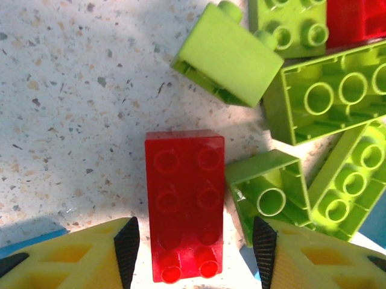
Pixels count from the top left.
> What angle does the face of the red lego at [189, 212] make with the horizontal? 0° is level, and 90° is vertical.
1 deg
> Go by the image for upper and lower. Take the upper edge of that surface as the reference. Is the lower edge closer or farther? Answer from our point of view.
Farther
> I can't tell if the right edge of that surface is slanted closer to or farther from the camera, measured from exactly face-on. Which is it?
Farther
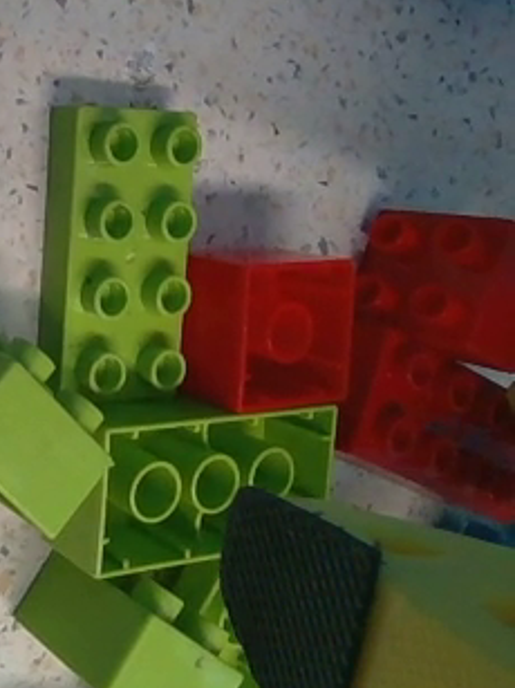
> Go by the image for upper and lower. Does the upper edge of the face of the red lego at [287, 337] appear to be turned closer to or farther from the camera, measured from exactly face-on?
Closer
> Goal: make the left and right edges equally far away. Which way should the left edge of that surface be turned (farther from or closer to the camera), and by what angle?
Turn it farther from the camera by 46 deg
